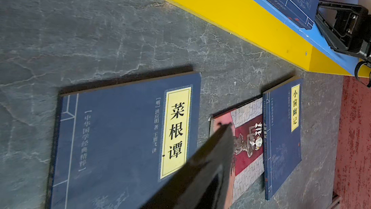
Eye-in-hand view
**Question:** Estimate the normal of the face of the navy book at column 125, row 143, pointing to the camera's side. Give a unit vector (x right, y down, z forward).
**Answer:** x=0.55, y=0.20, z=-0.81

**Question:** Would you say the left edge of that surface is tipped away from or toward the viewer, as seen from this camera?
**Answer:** toward the viewer

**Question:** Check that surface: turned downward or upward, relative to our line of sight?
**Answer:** downward

